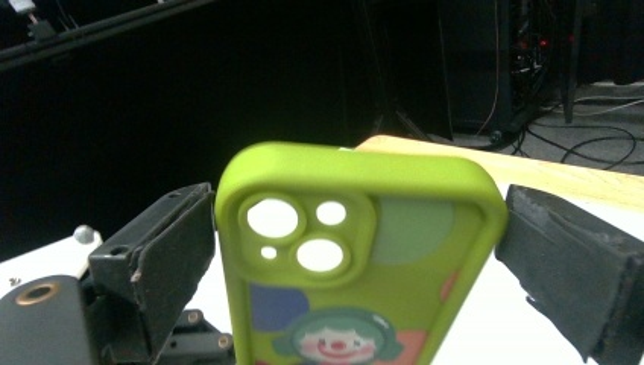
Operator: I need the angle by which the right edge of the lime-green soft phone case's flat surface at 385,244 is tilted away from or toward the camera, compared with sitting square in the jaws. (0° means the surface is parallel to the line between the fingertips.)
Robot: toward the camera by 1°
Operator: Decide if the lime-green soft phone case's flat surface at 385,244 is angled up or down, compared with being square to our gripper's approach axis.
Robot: down
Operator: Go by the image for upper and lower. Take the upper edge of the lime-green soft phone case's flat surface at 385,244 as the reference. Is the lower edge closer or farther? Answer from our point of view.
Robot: farther
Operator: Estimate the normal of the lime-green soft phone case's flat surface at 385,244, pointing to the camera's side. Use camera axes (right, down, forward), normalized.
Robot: (-0.01, 0.58, -0.81)
